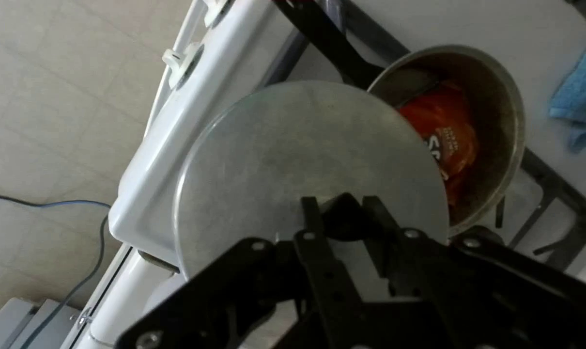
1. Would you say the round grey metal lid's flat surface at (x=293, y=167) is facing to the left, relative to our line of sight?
No
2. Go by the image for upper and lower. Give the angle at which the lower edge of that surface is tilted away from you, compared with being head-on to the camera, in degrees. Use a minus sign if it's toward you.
-7
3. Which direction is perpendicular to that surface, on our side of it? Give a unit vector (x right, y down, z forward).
[0.18, -0.10, -0.98]
